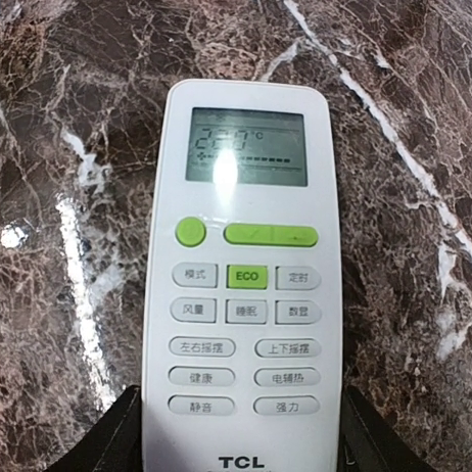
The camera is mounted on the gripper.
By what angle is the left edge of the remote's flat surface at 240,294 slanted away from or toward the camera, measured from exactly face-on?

toward by 5°

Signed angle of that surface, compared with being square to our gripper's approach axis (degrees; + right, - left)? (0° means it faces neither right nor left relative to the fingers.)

7

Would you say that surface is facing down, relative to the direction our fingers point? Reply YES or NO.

NO

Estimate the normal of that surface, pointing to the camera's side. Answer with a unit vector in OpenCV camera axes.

[0.07, -0.25, -0.97]

